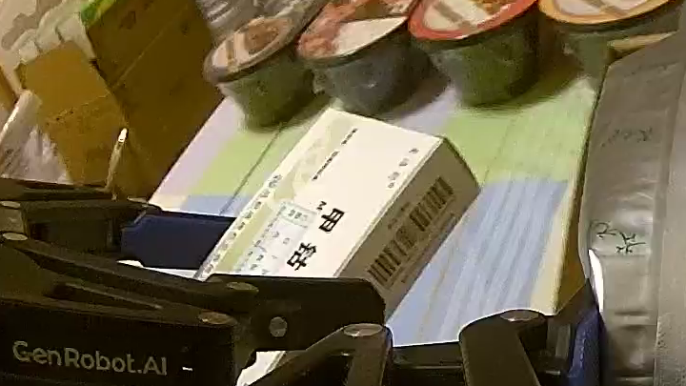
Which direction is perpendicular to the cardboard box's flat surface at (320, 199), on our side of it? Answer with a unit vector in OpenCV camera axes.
(-0.57, -0.63, -0.52)
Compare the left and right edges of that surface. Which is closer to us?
Right
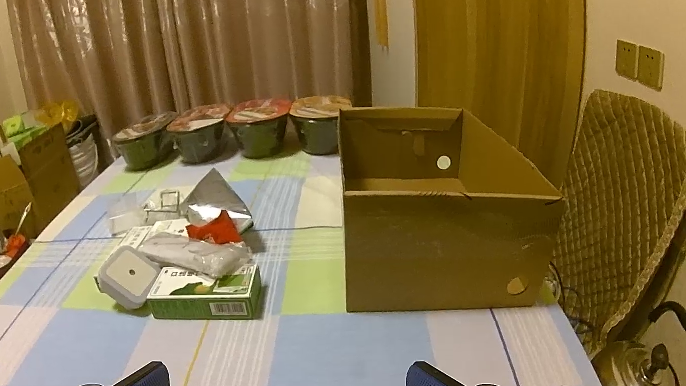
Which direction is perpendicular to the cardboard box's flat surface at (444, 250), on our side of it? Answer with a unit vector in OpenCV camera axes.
(0.02, 0.42, -0.91)
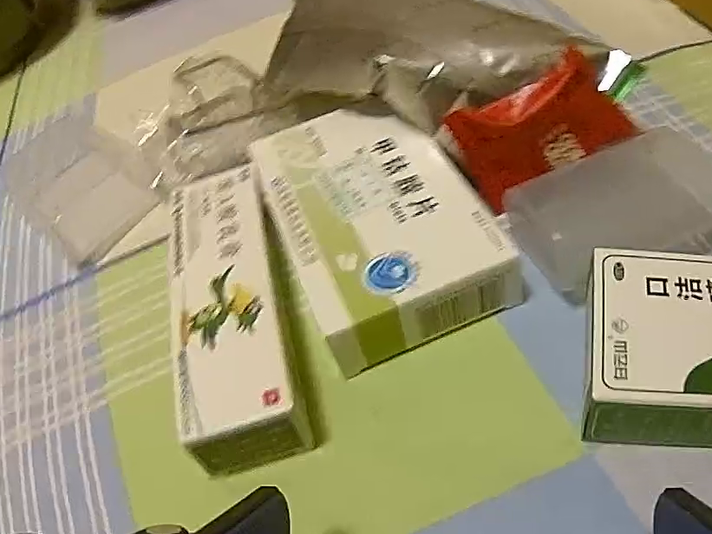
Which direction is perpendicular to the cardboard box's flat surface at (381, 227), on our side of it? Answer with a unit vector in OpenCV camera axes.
(-0.20, -0.65, -0.73)
